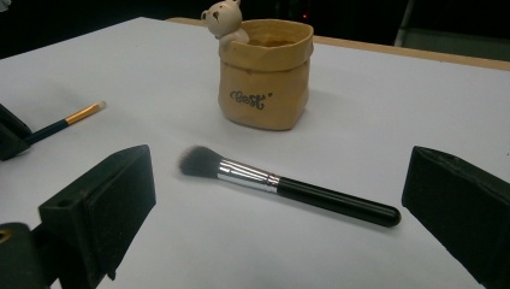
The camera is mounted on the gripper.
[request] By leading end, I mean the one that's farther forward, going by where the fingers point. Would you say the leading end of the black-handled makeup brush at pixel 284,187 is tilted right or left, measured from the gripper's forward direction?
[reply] left
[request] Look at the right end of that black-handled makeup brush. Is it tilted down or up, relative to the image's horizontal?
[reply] down
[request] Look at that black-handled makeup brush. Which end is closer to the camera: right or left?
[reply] right
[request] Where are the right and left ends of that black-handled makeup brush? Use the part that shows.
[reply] 400,221 and 182,156
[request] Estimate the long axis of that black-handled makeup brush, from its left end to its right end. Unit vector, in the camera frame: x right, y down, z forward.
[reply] (0.91, 0.22, -0.35)
